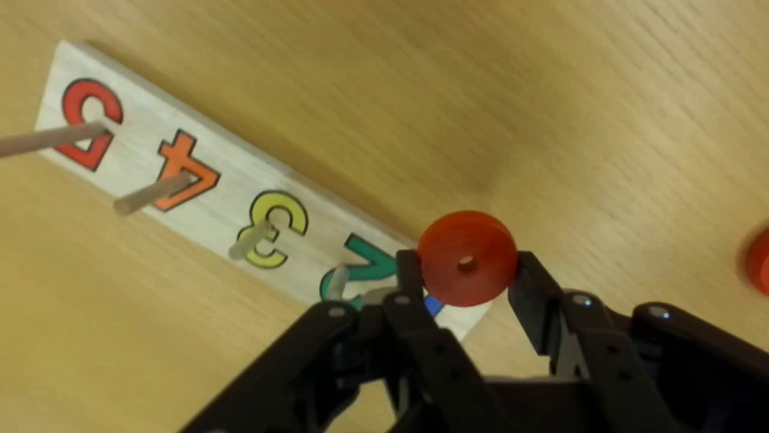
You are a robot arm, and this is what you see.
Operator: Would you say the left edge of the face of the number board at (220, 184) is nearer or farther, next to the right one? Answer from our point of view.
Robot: Farther
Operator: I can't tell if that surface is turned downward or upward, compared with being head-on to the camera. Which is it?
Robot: Downward
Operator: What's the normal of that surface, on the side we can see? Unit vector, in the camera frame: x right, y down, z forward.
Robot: [-0.11, 0.36, -0.93]
